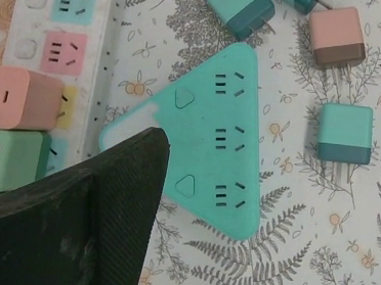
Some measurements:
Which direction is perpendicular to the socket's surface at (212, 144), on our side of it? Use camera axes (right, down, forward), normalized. (-0.03, 0.00, -1.00)
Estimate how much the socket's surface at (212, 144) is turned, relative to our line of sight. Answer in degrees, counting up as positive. 0
